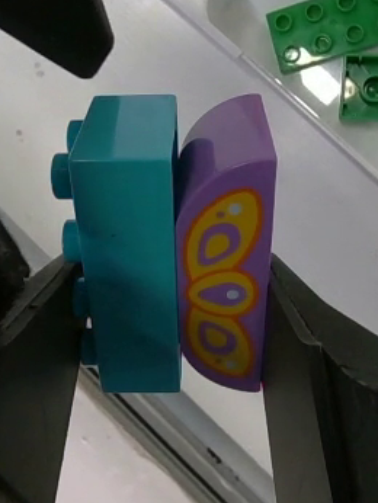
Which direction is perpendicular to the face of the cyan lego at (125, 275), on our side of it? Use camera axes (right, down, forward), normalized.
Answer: (-0.04, 0.61, -0.79)
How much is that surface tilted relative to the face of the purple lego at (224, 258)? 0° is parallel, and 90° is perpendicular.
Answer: 1 degree
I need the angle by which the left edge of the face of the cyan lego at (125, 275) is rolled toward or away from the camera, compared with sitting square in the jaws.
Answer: away by 1 degree
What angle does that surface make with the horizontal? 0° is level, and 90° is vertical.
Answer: 28 degrees
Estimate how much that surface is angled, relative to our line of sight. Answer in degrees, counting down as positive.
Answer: 40
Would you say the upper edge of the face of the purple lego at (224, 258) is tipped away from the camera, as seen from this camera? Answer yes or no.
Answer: no
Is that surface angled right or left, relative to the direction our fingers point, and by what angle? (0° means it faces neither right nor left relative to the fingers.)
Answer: left by 2 degrees
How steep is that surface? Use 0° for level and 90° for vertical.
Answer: 27 degrees
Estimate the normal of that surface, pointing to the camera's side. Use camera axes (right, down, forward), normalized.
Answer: (-0.04, 0.60, -0.80)
